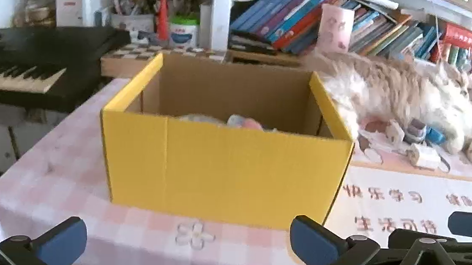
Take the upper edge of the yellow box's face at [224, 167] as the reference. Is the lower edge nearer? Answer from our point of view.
No
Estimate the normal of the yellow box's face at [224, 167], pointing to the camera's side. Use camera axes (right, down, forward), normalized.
[-0.05, 0.49, -0.87]
